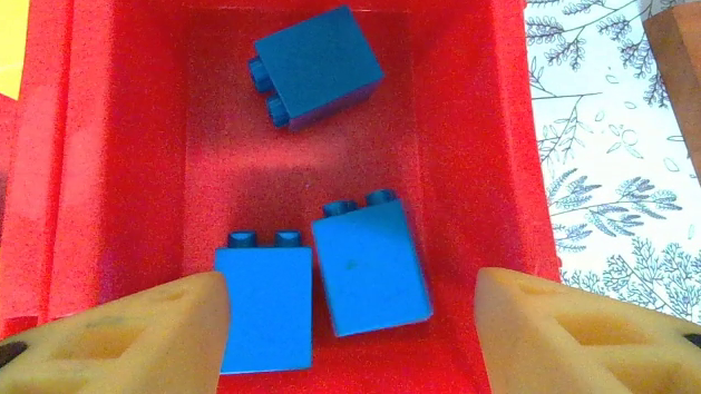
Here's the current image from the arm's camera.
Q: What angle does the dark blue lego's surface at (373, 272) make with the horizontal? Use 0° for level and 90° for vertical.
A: 4°.
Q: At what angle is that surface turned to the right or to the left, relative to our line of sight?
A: To the right by 8°.
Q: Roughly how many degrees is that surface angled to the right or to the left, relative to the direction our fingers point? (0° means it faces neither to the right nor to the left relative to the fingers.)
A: To the right by 6°.
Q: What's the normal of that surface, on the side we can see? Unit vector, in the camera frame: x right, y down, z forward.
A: (0.09, -0.04, -0.99)
